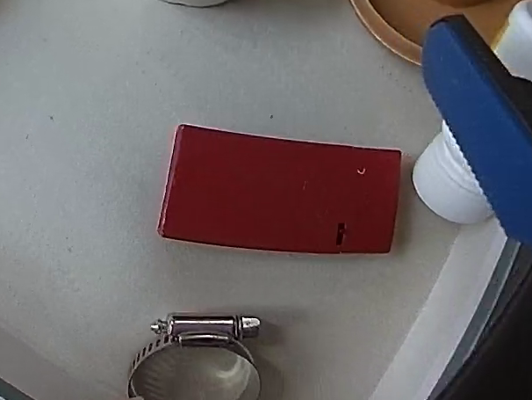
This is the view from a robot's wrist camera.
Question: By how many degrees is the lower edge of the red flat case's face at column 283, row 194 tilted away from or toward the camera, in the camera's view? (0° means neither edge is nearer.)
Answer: 2 degrees away

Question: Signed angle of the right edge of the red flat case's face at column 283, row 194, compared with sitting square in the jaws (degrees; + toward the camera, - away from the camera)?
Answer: -5

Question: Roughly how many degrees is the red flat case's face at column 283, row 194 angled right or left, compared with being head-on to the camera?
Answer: 15 degrees right

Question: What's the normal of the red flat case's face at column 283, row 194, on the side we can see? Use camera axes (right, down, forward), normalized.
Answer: (0.23, 0.04, -0.97)

